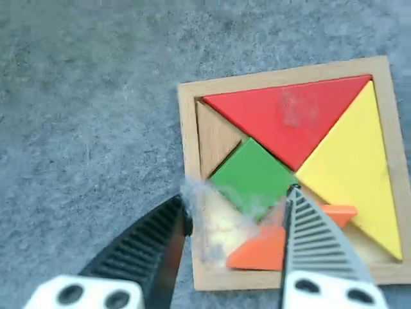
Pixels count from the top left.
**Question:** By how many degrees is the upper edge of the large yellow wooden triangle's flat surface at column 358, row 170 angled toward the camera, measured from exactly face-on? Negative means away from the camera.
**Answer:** -3

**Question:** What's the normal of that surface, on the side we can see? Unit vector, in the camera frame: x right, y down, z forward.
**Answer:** x=-0.11, y=-0.10, z=-0.99

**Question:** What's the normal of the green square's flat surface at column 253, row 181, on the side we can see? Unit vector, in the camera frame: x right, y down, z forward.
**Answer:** x=-0.13, y=-0.09, z=-0.99

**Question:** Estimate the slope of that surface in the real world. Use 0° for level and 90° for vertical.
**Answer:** 1 deg.

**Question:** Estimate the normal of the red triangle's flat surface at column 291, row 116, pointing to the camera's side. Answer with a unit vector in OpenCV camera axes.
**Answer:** x=-0.12, y=-0.11, z=-0.99

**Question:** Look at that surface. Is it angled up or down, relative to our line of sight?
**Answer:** Up.

